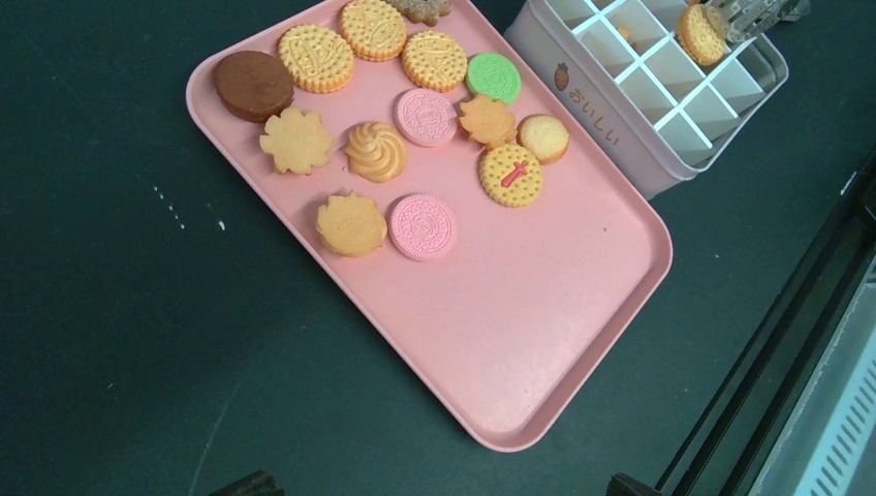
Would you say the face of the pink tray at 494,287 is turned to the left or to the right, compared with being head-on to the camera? right
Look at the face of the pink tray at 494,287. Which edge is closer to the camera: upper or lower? lower
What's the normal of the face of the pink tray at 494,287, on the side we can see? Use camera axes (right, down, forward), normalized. (0.30, -0.26, -0.92)
